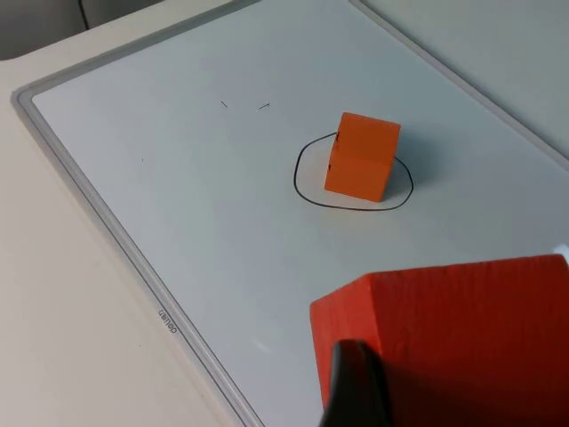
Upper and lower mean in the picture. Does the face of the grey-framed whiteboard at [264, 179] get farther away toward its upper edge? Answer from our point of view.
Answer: yes
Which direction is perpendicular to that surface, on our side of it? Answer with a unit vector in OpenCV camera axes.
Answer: x=0.05, y=-0.57, z=-0.82
